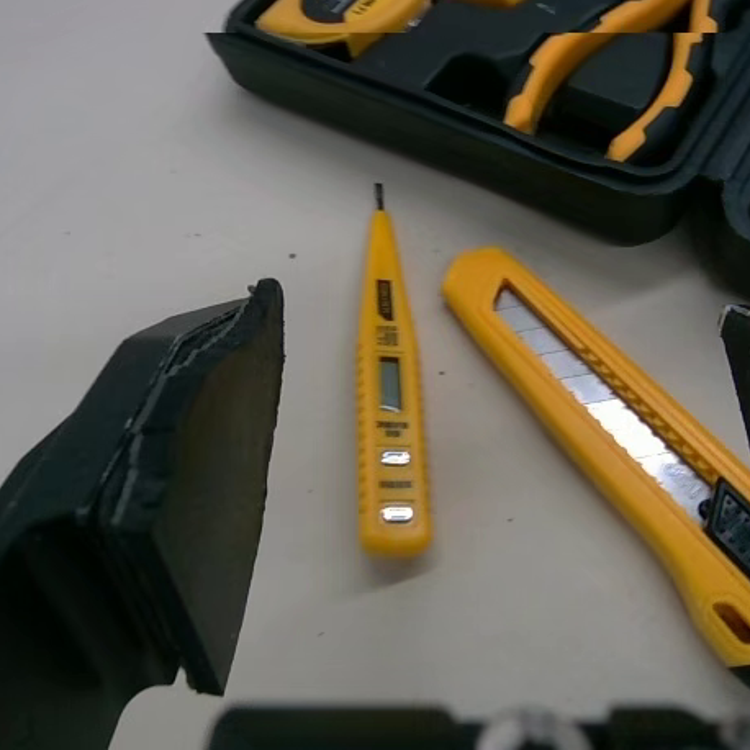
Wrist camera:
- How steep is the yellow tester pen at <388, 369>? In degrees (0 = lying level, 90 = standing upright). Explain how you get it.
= Ends: upper <381, 184>; lower <396, 557>
Axis, lower to upper (right, down, forward): x=-0.02, y=-0.85, z=0.52
Up: x=-0.35, y=-0.45, z=-0.82
Result: 2 degrees
